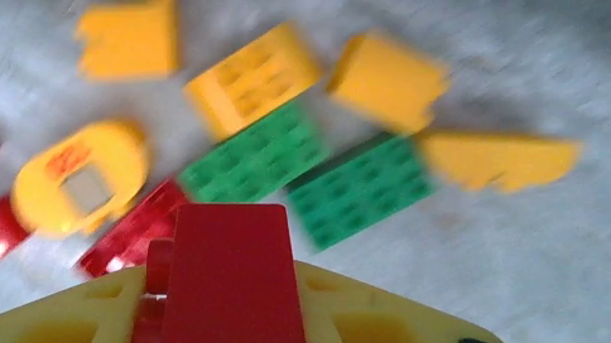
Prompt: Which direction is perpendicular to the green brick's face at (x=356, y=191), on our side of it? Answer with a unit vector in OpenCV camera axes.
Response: x=0.09, y=0.15, z=-0.98

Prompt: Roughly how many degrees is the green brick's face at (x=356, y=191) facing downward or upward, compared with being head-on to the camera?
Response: 11 deg downward

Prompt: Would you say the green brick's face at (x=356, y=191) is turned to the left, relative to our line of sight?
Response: no

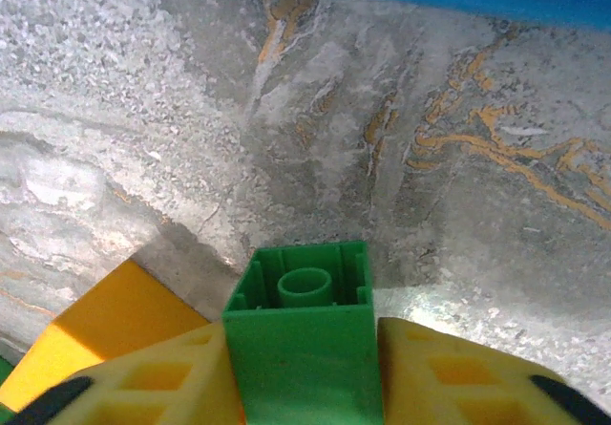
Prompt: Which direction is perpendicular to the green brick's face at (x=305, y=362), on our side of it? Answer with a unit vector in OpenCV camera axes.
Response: x=-0.11, y=0.31, z=-0.94

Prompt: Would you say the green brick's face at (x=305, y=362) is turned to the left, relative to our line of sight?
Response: yes

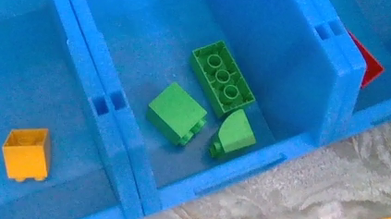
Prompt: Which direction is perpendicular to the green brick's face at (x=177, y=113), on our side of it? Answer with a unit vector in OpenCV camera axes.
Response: x=0.18, y=-0.30, z=-0.94

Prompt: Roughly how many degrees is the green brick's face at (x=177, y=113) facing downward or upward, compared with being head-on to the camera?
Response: 17 deg upward

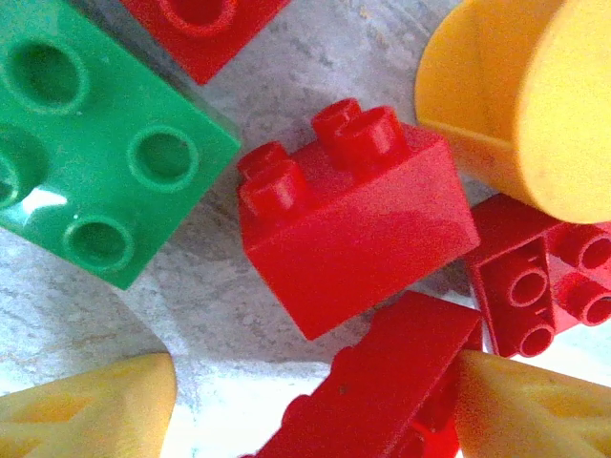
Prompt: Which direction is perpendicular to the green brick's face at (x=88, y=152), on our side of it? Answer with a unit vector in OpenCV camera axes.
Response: x=0.22, y=0.38, z=-0.90

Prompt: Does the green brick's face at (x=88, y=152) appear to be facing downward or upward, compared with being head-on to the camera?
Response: downward

